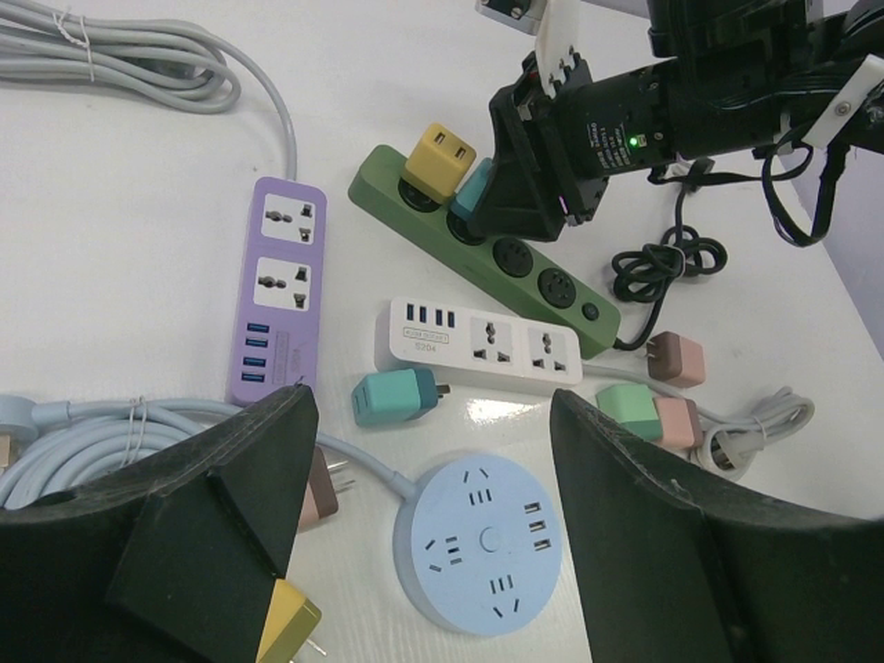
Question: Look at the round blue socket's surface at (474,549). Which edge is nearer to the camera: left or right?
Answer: Left

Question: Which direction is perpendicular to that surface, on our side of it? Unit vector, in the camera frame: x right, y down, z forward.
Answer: x=0.40, y=-0.37, z=-0.84

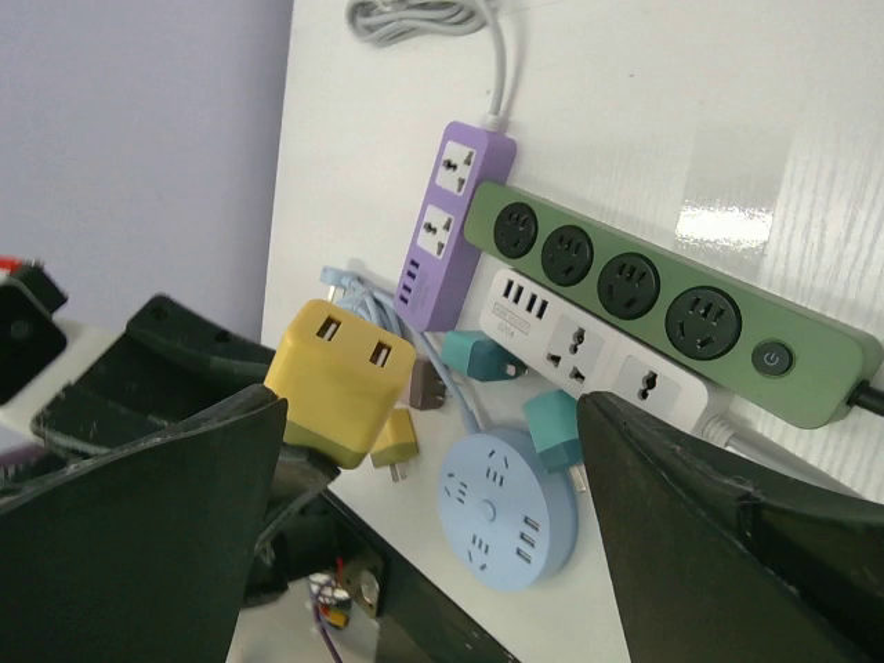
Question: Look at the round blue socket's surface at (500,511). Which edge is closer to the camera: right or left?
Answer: Right

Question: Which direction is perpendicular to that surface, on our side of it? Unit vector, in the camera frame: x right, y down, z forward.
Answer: x=-0.75, y=0.01, z=-0.66

